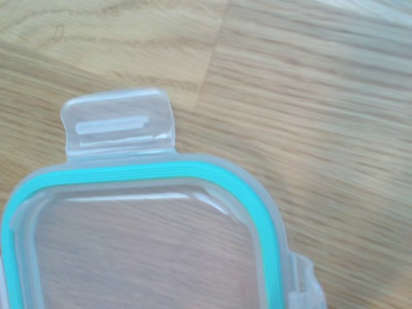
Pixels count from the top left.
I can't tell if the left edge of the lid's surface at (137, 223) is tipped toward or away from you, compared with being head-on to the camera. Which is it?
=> Away.
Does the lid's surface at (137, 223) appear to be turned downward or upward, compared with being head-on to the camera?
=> Down.
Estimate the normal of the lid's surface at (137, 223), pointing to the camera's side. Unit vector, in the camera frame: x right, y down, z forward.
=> [-0.28, 0.12, -0.95]
